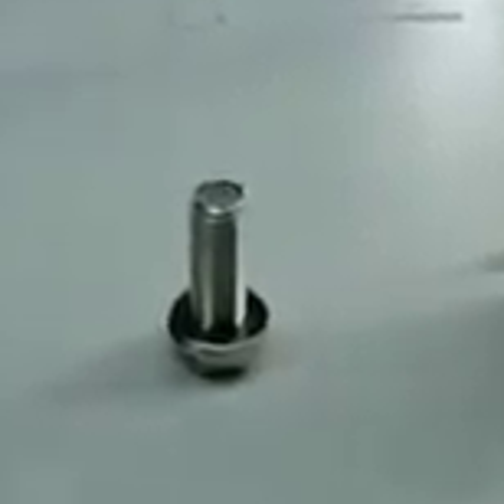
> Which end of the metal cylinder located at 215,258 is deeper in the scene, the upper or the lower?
lower
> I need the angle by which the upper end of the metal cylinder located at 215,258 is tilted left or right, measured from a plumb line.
3° left
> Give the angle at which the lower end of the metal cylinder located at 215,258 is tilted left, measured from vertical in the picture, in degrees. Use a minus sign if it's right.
-3
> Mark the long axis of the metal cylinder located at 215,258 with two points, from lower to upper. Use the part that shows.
220,335 and 212,181
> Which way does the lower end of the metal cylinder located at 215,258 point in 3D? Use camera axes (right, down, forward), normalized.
[0.01, 0.83, 0.55]
